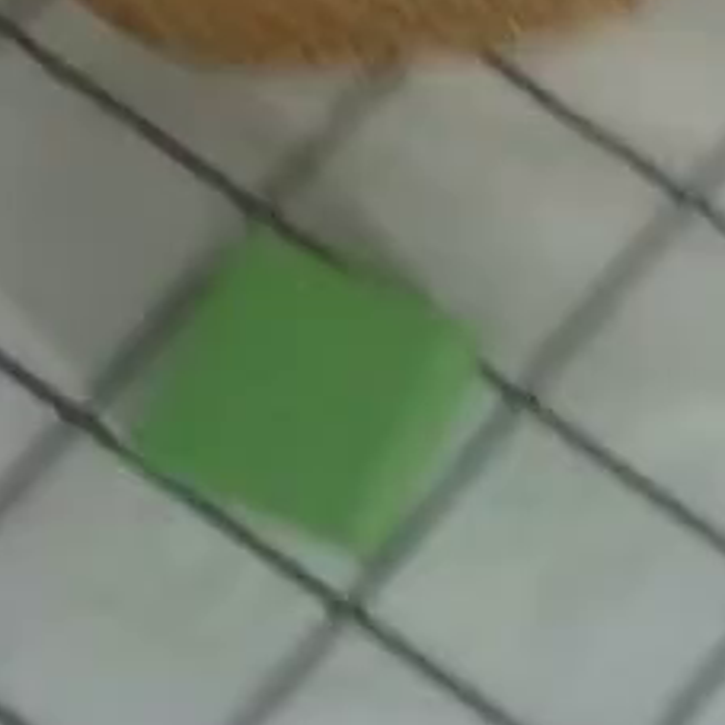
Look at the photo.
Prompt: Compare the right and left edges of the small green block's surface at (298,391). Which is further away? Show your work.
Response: Normal (right, down, forward): (-0.13, -0.21, -0.97)
Result: left

